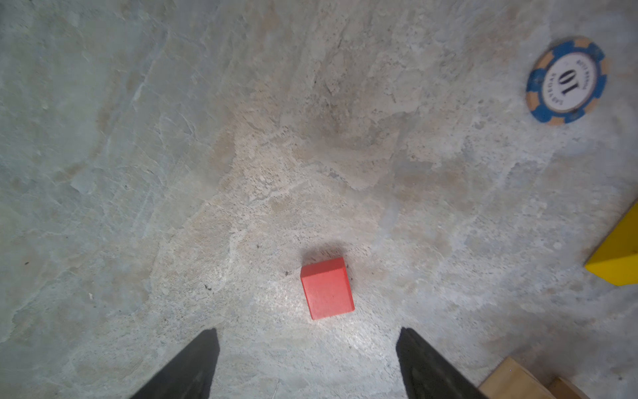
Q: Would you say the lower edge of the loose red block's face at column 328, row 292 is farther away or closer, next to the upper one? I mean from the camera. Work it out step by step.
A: Normal (right, down, forward): x=0.03, y=0.18, z=-0.98
Result: Farther away.
